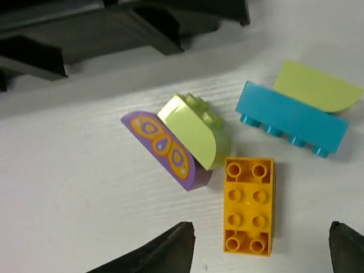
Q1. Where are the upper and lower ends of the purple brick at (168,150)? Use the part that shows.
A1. (131,110) and (202,188)

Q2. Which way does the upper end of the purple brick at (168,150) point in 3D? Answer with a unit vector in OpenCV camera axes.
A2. (-0.65, -0.73, 0.22)

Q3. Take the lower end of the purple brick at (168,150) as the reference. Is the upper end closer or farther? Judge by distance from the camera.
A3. Farther.

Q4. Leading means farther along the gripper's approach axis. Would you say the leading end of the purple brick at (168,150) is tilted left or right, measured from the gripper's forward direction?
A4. Left.

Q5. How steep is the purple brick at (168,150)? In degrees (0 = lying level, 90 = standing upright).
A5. 5°.

